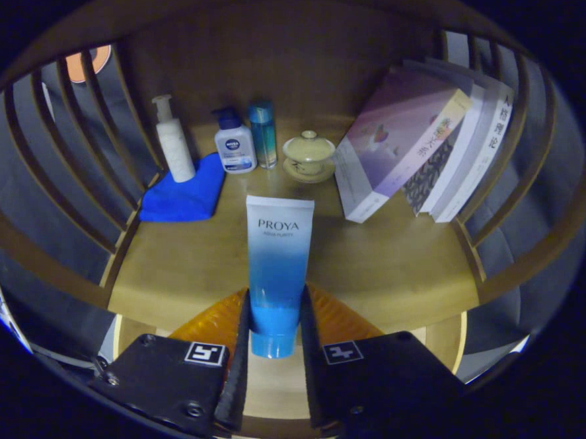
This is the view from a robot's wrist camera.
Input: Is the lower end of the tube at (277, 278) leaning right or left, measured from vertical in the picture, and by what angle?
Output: 3° left
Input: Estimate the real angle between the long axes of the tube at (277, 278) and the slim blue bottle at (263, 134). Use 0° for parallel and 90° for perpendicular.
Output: 59°
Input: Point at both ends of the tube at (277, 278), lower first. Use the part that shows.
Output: (272, 358) and (281, 197)
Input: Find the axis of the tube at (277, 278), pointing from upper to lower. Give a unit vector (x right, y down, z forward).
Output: x=-0.04, y=1.00, z=-0.03
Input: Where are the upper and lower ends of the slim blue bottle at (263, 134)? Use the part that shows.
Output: (258, 100) and (268, 168)
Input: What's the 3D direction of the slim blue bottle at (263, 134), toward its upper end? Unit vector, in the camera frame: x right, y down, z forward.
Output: x=-0.01, y=-0.54, z=-0.84
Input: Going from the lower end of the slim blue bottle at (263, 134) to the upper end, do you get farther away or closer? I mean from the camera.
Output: closer
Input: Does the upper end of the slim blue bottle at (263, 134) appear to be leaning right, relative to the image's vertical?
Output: no
